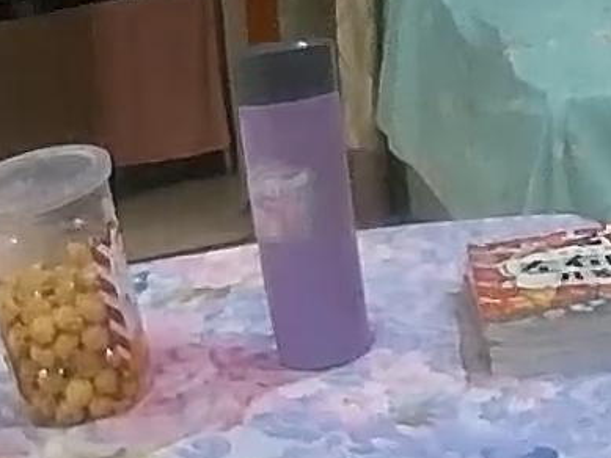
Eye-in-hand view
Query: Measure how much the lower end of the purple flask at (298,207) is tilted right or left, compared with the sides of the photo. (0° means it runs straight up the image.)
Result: 8 degrees right
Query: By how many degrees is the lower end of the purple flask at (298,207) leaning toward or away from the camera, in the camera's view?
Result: 12 degrees away from the camera
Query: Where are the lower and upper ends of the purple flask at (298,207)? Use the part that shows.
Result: (325,370) and (278,43)
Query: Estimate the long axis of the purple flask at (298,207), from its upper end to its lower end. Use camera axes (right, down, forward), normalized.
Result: [0.15, 0.96, 0.23]
